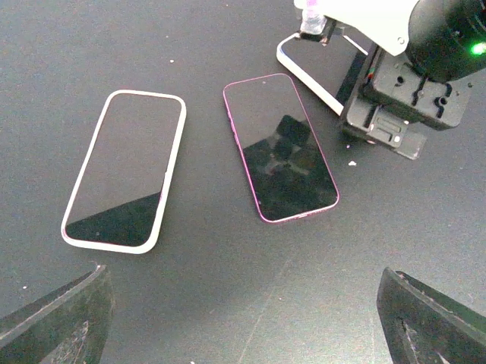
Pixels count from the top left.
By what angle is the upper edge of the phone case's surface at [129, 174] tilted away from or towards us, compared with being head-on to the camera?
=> Away from us by 26°
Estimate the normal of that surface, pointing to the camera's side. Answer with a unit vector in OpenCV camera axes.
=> (0.04, -0.39, -0.92)
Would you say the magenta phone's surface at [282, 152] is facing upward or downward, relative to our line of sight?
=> Upward
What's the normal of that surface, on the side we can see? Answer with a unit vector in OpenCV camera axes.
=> (0.02, -0.37, -0.93)
